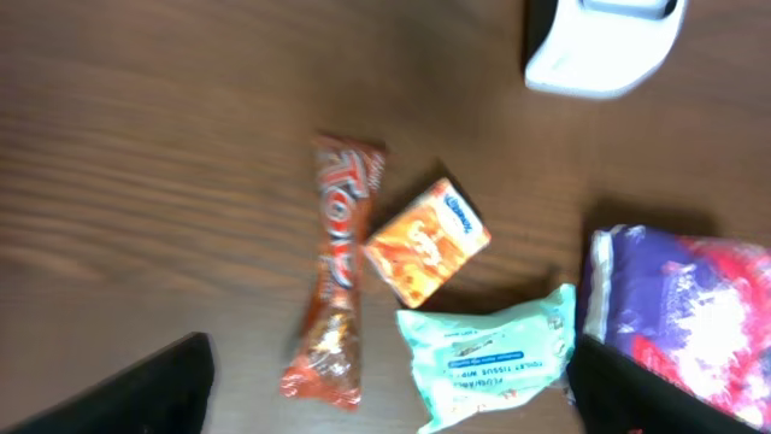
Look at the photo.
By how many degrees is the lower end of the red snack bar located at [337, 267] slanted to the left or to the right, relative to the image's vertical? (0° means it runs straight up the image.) 7 deg left
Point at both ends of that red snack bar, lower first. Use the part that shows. [321, 407] and [353, 139]
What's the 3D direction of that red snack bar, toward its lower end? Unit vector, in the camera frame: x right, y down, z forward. (-0.11, 0.99, -0.08)
